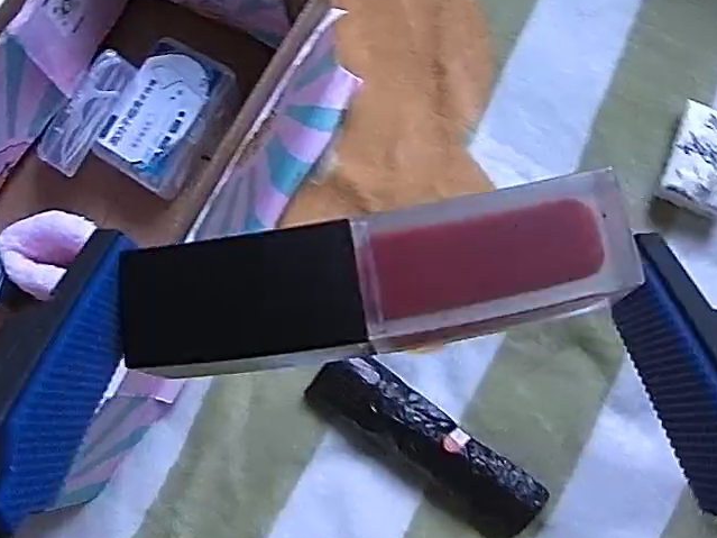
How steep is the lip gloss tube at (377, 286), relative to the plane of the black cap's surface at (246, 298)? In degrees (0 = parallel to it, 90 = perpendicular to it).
1 deg
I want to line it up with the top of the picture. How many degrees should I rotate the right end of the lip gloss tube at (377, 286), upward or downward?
turn it 11 deg down
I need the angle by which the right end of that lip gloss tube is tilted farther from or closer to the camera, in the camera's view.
5 deg closer
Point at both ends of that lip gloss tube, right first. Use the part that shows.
(631, 226) and (119, 324)
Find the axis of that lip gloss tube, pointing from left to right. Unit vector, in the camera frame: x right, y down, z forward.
x=0.98, y=-0.19, z=-0.10
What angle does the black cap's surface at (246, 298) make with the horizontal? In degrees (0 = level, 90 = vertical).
6 deg
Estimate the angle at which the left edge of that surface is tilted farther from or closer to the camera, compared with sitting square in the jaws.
8 deg farther
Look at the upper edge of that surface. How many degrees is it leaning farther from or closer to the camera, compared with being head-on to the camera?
8 deg farther
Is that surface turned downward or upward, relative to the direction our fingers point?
up
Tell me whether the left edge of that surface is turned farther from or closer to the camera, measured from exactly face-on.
farther
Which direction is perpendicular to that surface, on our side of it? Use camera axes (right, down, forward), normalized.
x=-0.15, y=-0.17, z=-0.97
